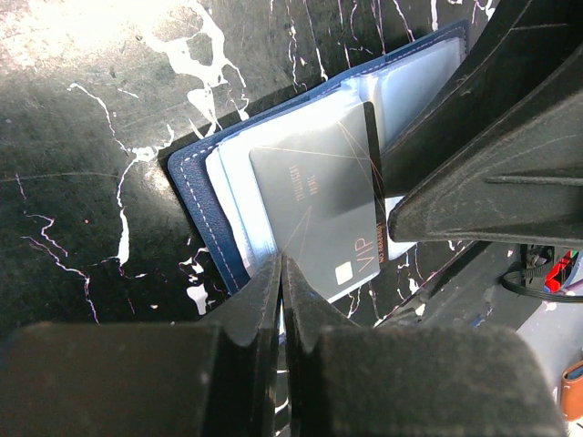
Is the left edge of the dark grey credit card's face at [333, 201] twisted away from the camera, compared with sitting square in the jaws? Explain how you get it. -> Normal (right, down, forward): x=0.47, y=0.36, z=-0.80
Line between the fingertips: x=1.00, y=0.01, z=0.02
Result: nope
